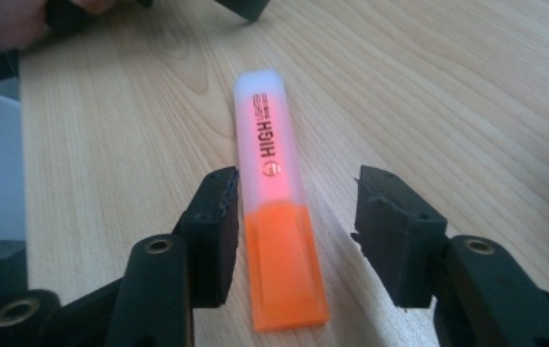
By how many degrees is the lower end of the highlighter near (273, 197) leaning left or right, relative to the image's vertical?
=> 8° right.
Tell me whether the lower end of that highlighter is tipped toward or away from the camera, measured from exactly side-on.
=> Toward the camera.
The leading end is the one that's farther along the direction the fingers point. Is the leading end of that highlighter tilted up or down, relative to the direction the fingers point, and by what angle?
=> 39° up.
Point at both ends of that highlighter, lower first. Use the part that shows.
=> (291, 329) and (255, 72)
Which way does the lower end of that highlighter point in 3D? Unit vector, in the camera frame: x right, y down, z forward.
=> (0.12, 0.82, -0.56)
